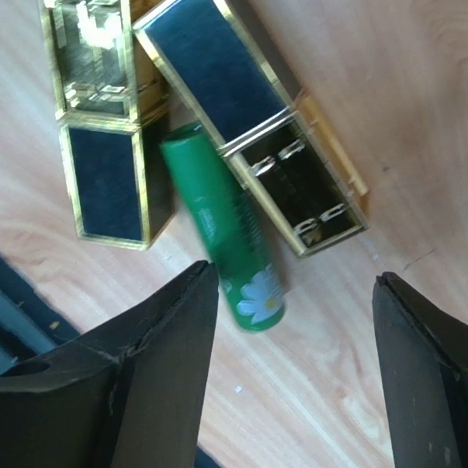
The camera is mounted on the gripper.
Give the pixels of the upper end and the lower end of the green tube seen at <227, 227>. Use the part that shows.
<181, 126> and <272, 326>

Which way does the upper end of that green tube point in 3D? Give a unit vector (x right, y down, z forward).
x=-0.38, y=-0.84, z=-0.39

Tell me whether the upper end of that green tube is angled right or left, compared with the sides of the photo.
left

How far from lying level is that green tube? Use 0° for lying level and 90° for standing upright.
0°

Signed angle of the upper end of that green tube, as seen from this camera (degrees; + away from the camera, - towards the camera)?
-23

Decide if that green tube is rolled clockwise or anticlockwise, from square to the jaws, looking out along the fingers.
anticlockwise

